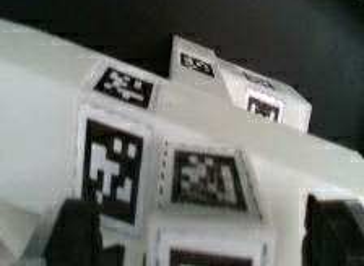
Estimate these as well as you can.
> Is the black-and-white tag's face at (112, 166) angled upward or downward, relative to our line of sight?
Down
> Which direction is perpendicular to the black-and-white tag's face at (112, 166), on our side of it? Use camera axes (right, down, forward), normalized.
x=0.00, y=0.36, z=-0.93
